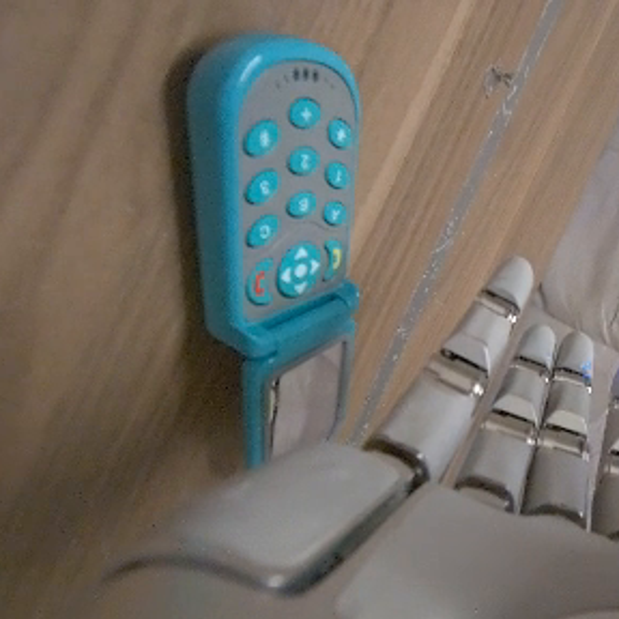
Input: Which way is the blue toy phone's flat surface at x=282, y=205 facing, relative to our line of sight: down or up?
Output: Down.
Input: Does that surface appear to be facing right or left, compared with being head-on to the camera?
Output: Right.
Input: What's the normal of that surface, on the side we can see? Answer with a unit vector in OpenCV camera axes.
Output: (0.73, 0.40, -0.56)
